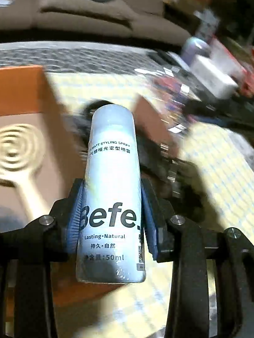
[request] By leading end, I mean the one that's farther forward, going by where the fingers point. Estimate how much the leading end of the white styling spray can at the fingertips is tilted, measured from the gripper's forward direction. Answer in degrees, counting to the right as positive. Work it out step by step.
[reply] Ends: upper (113, 104); lower (109, 283)
Axis, lower to upper (right, down, forward): [-0.02, -0.87, 0.49]
Fingers: [-0.09, -0.43, 0.90]
Result: 2
